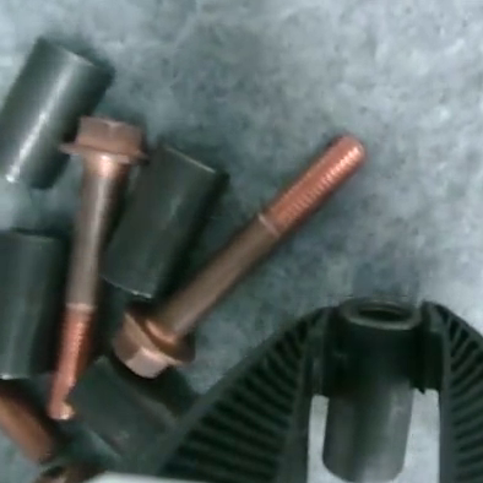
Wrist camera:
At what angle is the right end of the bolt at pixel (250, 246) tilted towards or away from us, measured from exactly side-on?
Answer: 11° towards
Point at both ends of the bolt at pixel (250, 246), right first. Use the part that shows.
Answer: (358, 141) and (127, 366)
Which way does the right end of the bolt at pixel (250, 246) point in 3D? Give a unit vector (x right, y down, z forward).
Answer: x=0.69, y=-0.70, z=-0.18
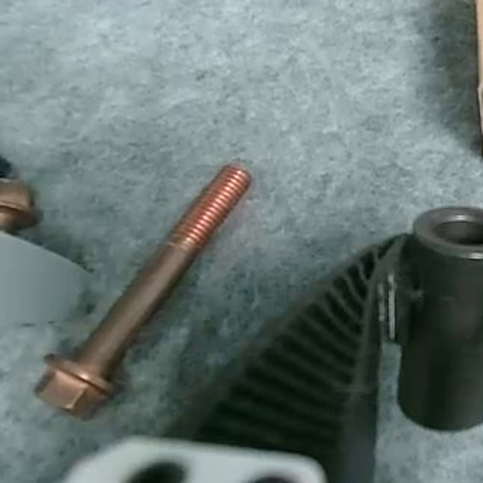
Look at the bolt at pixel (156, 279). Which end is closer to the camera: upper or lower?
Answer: lower
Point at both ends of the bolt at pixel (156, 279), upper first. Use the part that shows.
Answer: (240, 167) and (61, 409)
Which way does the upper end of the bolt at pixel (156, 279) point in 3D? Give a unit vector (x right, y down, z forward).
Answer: x=0.51, y=-0.81, z=0.30
